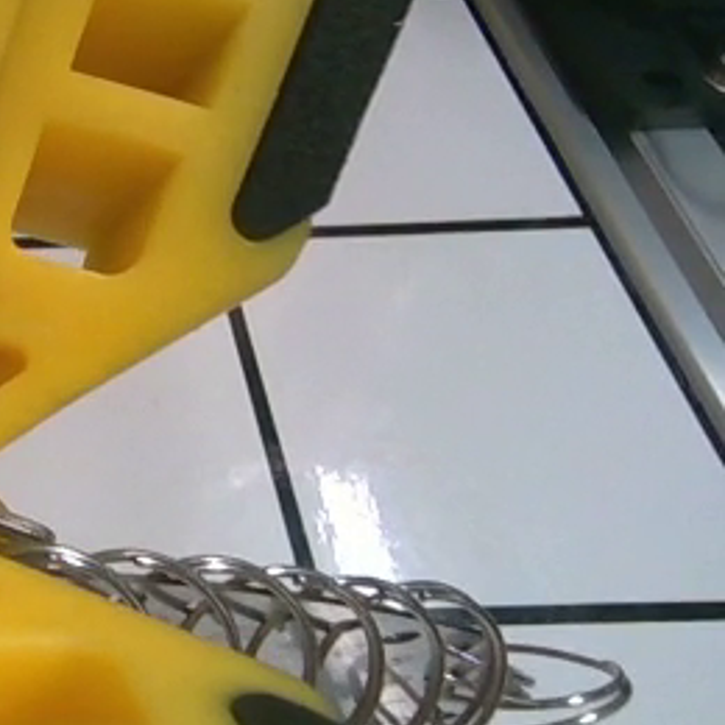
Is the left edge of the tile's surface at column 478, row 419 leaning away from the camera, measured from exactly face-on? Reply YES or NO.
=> NO
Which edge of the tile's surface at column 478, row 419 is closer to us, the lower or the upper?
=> lower
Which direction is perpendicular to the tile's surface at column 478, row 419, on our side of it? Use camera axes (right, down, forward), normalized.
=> (0.31, -0.51, -0.80)
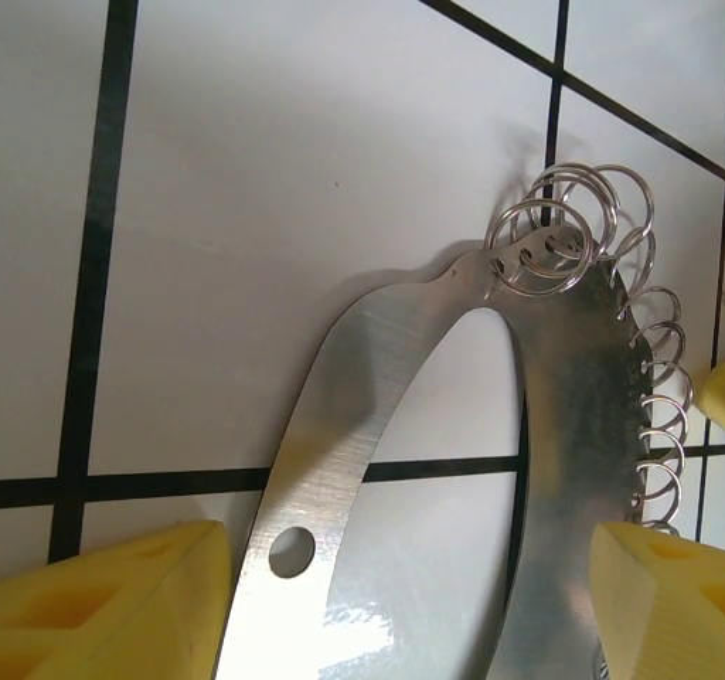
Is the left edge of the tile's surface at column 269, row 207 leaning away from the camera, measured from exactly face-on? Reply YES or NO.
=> NO
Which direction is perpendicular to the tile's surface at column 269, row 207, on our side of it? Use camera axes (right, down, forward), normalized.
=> (0.54, 0.04, -0.84)
